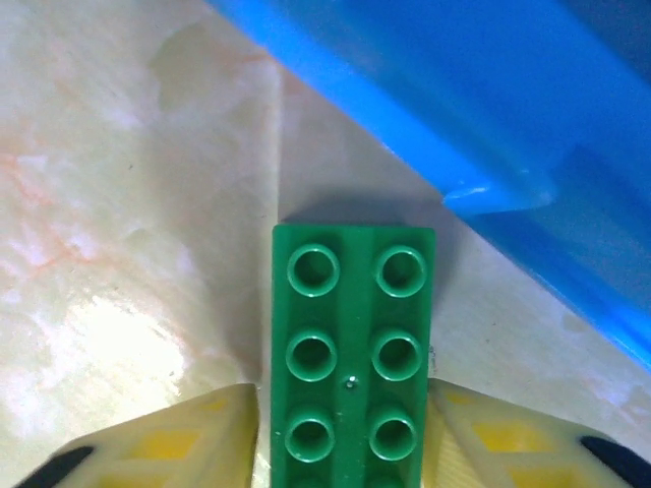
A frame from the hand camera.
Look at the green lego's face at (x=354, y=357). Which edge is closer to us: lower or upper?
upper
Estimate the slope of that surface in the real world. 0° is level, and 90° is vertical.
2 degrees
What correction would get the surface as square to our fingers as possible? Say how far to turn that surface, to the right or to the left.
turn it left by 4 degrees
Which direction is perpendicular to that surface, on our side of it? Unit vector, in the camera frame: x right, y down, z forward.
[0.04, 0.07, -1.00]
